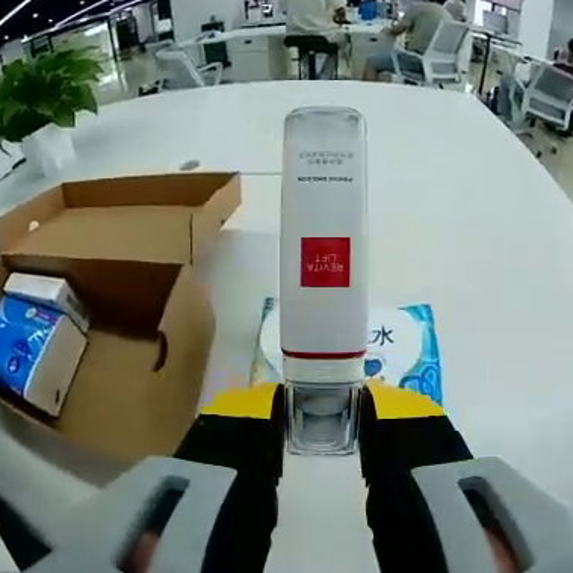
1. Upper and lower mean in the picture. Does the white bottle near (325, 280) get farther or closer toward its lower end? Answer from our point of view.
Farther.
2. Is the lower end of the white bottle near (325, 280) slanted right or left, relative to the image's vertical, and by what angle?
0°.
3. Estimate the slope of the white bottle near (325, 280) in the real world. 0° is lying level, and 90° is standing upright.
48°.
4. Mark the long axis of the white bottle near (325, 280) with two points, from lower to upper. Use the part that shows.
(323, 452) and (325, 107)
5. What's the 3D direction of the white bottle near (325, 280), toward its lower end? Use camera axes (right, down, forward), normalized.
(0.01, 0.99, 0.16)
